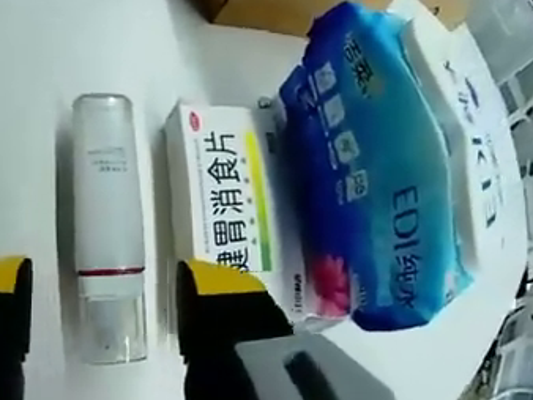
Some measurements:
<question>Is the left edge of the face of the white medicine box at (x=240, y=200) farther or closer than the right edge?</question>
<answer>closer</answer>
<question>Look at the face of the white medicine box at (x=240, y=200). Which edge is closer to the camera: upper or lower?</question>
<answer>the lower edge</answer>
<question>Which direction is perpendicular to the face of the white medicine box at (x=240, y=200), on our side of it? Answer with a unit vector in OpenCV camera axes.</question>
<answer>[0.55, -0.20, -0.81]</answer>
